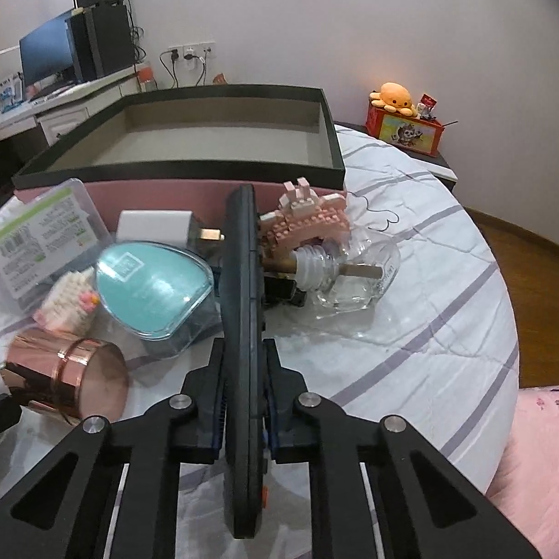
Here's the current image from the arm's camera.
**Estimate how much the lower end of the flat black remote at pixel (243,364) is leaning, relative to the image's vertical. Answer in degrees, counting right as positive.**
1

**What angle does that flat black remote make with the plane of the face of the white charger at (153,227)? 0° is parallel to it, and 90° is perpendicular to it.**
31°.

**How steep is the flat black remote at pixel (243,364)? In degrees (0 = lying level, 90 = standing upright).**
2°.

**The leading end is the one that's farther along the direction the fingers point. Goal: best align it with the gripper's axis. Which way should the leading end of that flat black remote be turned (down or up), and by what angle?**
Turn it down by 38°.

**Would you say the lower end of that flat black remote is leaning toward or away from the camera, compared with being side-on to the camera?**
Toward the camera.

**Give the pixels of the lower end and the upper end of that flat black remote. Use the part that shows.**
(245,538) and (241,185)

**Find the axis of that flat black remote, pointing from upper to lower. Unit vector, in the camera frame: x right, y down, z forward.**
(0.09, 0.80, -0.60)

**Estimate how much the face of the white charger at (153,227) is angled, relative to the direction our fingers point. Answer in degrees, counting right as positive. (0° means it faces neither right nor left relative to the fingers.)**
-8

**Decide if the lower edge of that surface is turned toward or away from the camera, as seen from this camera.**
Toward the camera.

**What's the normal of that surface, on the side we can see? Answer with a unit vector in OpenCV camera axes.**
(0.01, -0.11, -0.99)

